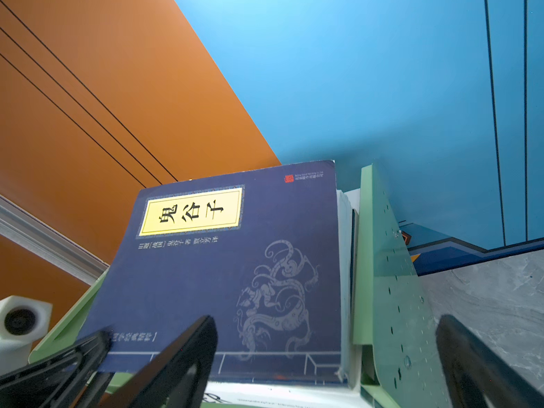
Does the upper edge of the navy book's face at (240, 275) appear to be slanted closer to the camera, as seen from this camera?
Nope
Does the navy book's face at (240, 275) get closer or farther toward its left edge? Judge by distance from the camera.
Farther
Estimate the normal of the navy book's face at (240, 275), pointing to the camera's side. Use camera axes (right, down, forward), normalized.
(-0.41, -0.47, -0.78)
